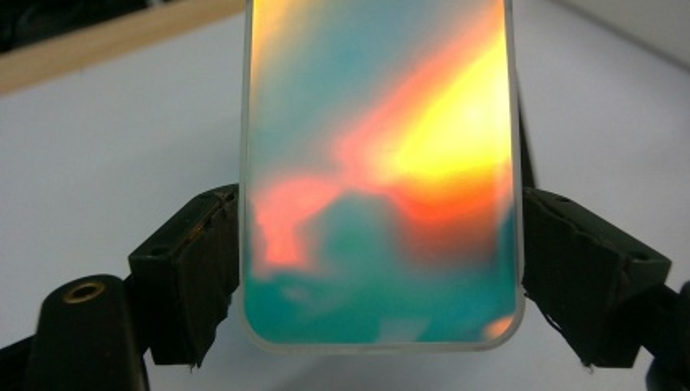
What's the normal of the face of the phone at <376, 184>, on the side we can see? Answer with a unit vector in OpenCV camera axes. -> (-0.04, -0.04, -1.00)
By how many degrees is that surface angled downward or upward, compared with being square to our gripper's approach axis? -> Upward by 20°
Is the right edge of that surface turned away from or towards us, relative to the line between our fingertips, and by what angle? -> Towards us by 2°
